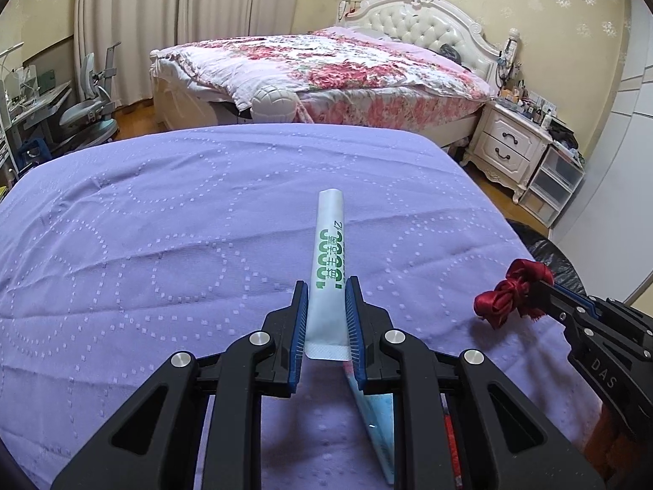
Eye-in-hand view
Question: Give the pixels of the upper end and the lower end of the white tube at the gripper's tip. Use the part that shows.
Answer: (x=331, y=188) and (x=325, y=360)

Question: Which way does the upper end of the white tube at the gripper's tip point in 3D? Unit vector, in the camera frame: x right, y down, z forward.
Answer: [0.03, -0.82, 0.57]

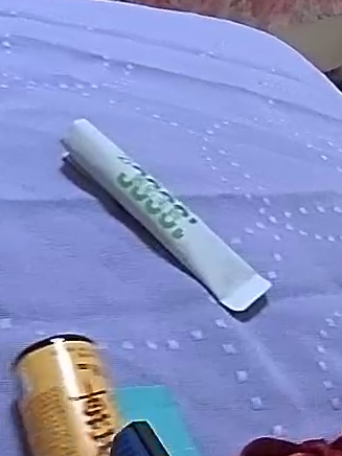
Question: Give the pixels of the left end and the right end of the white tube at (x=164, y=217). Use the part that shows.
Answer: (x=65, y=130) and (x=258, y=308)

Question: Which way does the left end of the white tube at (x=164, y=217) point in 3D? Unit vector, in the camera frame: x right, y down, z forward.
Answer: [-0.72, -0.65, 0.24]

